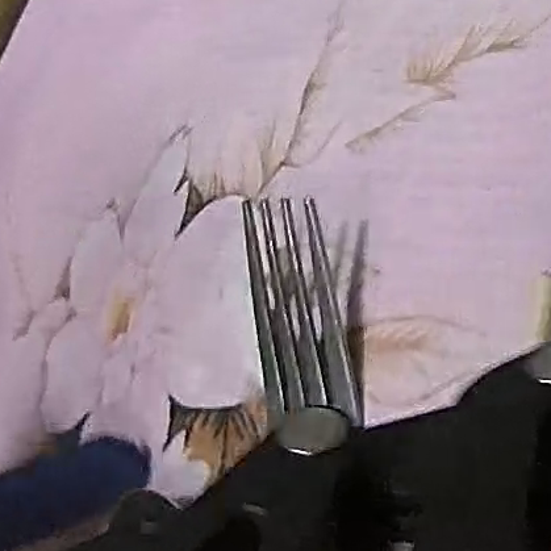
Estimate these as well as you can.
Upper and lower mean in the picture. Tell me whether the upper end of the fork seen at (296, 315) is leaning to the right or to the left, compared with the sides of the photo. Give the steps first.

Ends: upper (274, 196); lower (324, 432)
Result: to the left

